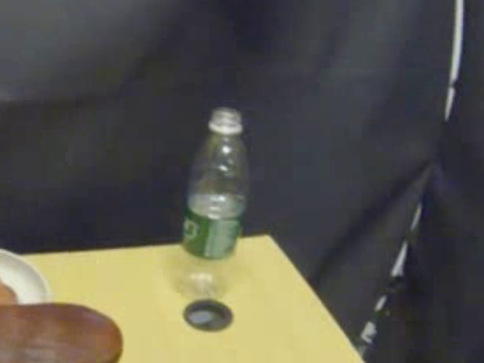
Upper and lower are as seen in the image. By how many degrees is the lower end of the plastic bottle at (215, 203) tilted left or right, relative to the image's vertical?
9° left
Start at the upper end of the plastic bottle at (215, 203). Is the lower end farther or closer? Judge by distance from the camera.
farther
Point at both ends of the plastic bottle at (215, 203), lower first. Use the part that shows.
(196, 298) and (227, 107)
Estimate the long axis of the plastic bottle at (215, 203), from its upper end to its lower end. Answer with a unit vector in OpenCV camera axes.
[-0.14, 0.96, 0.23]
